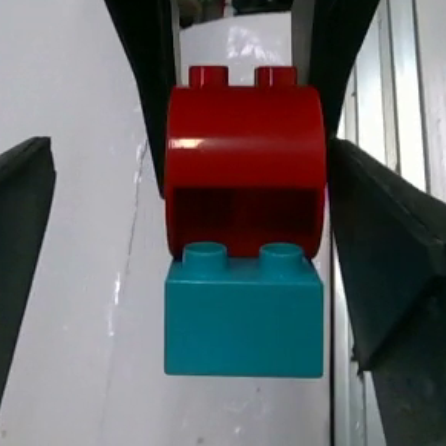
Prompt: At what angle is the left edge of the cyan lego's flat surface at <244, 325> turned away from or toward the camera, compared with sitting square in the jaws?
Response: 2° away.

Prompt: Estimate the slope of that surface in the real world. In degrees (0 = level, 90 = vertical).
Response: 34°.

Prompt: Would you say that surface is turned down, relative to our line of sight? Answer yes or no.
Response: Yes.

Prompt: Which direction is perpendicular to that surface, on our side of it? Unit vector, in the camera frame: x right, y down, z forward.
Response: (-0.03, 0.26, -0.96)

